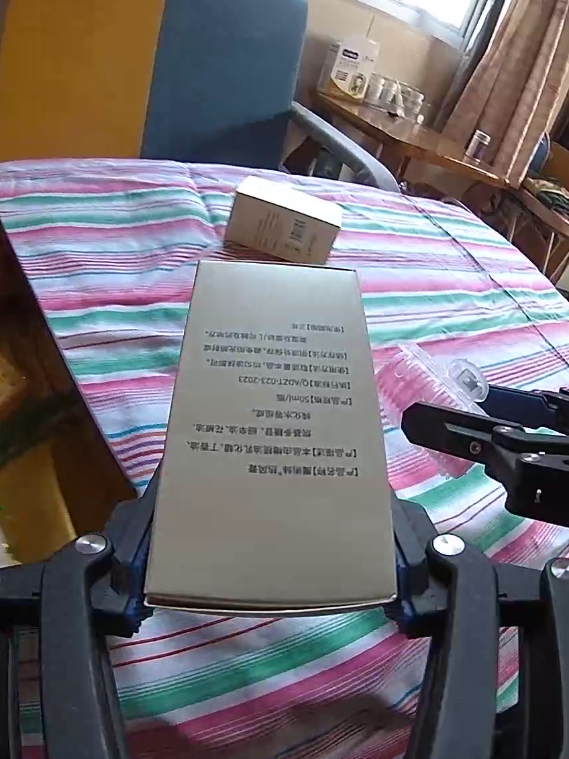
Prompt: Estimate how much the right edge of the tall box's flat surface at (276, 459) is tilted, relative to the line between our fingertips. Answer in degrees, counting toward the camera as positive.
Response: -3

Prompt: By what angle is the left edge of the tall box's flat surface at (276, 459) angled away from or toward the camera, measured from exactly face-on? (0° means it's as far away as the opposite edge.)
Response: 5° toward

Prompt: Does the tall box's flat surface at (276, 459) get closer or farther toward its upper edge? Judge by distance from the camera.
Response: farther

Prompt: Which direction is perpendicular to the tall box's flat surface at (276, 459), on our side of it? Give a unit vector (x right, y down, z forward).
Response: [0.10, -0.50, -0.86]

